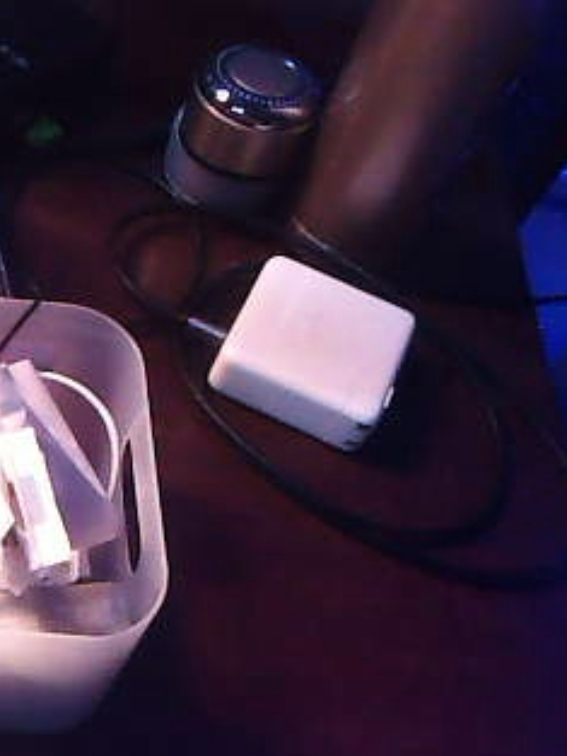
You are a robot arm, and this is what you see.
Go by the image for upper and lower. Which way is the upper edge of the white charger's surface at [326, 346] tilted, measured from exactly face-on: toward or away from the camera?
away
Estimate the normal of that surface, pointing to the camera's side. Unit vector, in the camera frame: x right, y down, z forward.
x=0.33, y=-0.63, z=-0.71
